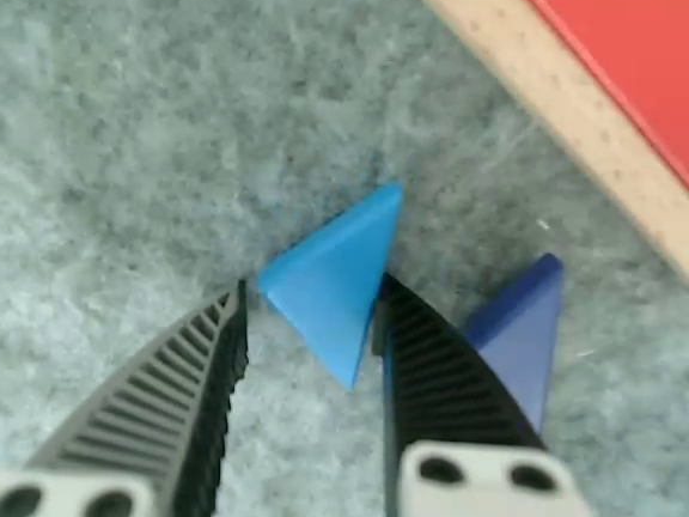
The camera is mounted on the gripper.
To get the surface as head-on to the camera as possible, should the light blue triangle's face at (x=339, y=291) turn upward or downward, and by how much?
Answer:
Turn it upward by 30 degrees
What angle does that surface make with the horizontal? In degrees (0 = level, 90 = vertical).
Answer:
3 degrees
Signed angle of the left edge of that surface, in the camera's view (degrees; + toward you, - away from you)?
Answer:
8
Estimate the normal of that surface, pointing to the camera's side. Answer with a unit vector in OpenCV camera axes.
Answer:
(0.14, 0.45, -0.88)
